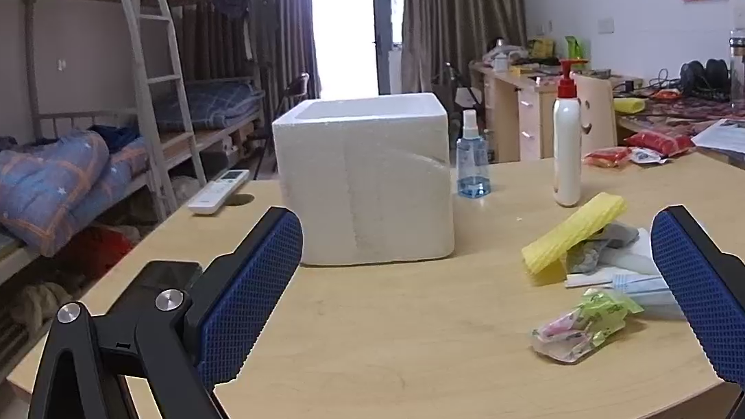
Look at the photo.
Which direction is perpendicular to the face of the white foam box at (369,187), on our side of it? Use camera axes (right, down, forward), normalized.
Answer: (-0.04, 0.39, -0.92)
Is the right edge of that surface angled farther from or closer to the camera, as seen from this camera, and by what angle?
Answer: closer to the camera by 3°
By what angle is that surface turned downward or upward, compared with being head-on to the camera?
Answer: downward by 20°
